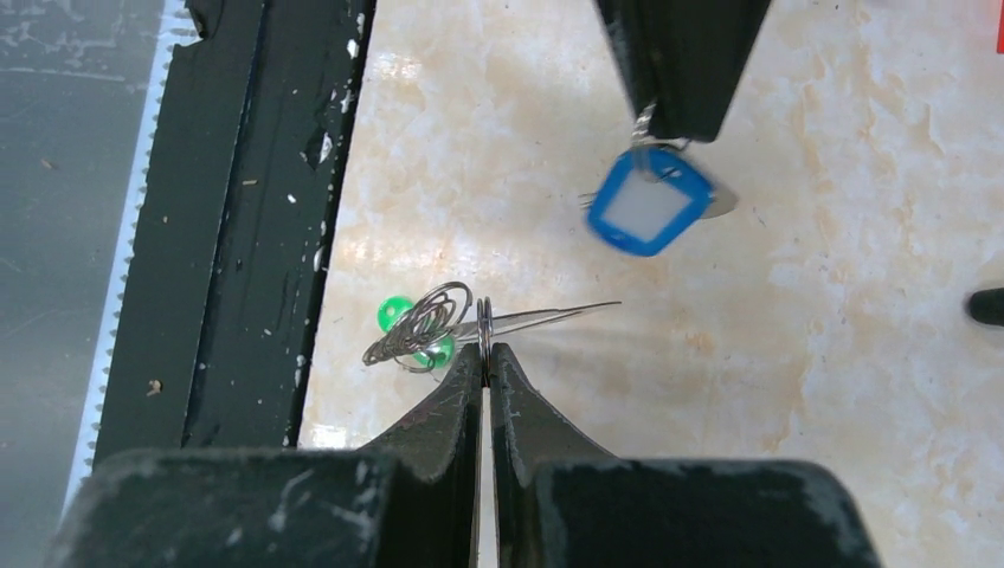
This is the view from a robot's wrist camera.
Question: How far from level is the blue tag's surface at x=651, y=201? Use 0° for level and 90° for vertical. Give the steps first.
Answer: Normal (right, down, forward): x=-0.30, y=0.78, z=-0.55
Up: x=-0.10, y=-0.08, z=-0.99
Result: 59°

